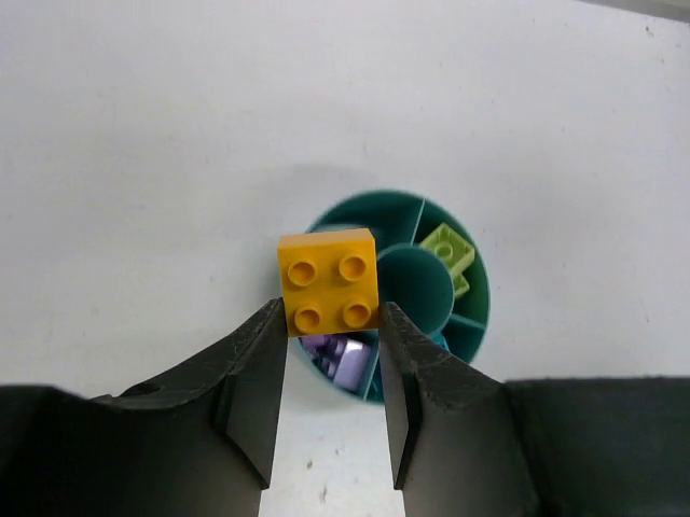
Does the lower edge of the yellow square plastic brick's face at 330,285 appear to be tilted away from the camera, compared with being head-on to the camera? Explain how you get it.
Normal (right, down, forward): x=0.00, y=0.23, z=-0.97
Result: Yes
